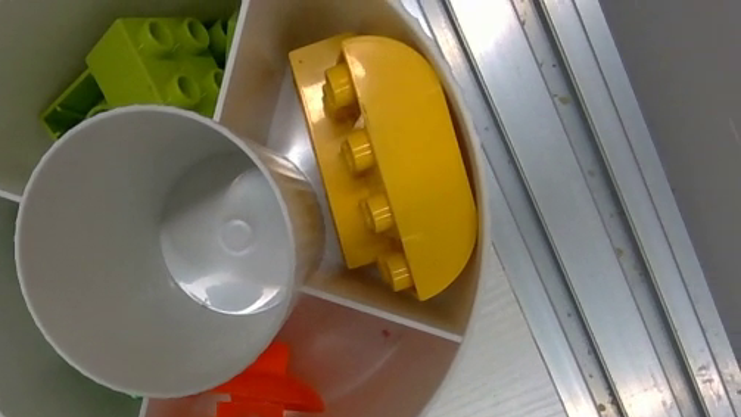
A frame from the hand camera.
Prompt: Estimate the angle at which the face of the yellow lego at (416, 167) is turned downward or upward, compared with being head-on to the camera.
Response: 3 deg up

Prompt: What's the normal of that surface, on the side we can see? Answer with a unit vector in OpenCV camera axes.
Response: (0.02, 0.01, -1.00)

